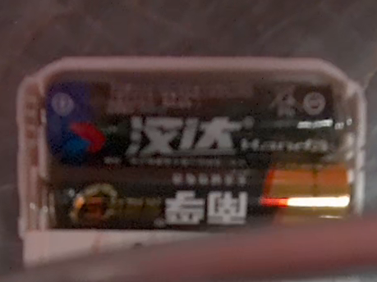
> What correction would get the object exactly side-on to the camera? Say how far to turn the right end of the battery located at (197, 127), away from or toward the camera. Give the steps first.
Ends: right (351, 128); left (46, 126)
Axis, left to right (right, down, forward): (1.00, 0.00, -0.01)
Result: 0°
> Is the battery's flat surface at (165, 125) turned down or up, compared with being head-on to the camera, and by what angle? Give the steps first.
Normal (right, down, forward): (-0.02, -0.33, -0.94)
Result: up by 21°
